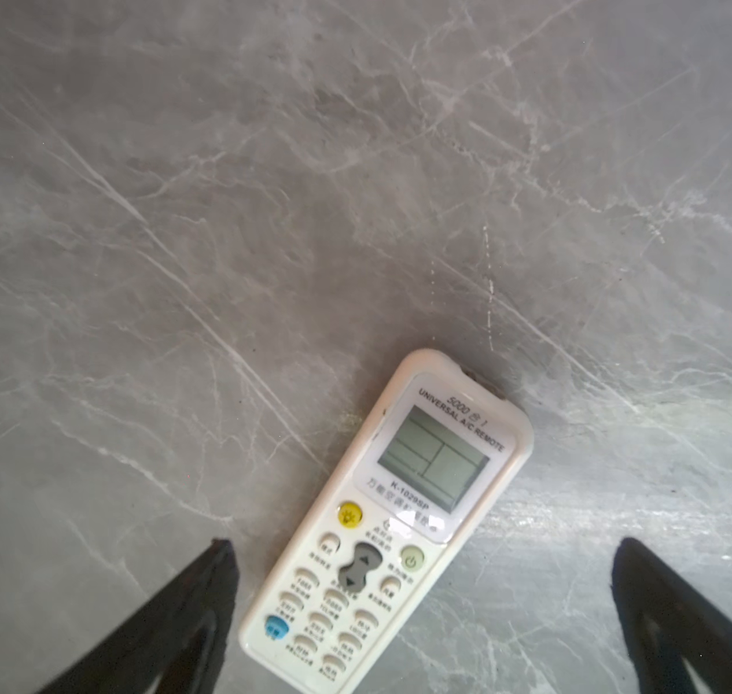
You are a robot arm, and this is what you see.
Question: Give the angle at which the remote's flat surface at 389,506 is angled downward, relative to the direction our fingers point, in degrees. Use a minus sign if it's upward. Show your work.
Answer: Normal (right, down, forward): [-0.24, 0.20, -0.95]
Fingers: [0.12, -0.46, 0.88]
Result: -16

